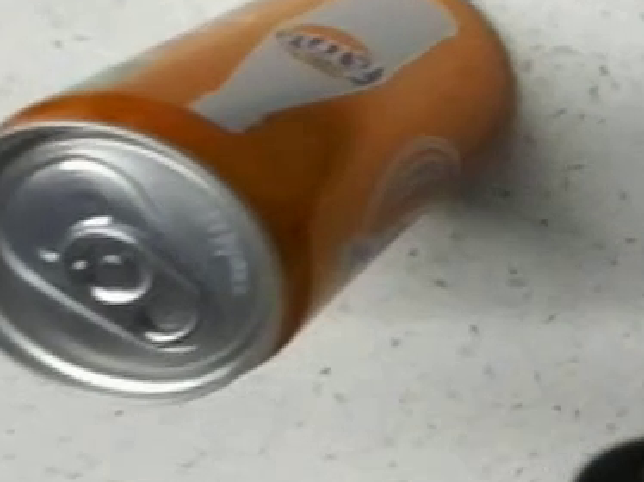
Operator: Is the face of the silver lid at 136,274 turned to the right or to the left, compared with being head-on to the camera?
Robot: left
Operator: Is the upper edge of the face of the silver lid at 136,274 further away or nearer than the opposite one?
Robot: nearer
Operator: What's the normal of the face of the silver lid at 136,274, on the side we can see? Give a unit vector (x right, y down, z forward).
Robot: x=-0.45, y=0.44, z=-0.78
